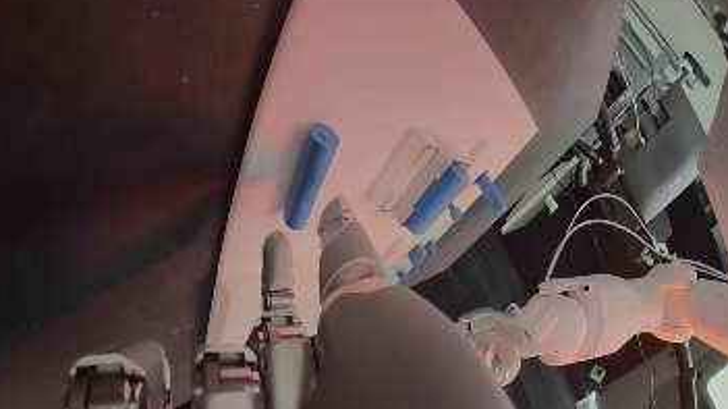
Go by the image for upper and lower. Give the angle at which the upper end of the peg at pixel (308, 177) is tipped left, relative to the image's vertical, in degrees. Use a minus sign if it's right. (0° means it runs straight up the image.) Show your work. Ends: upper (328, 127); lower (289, 227)
Result: -21
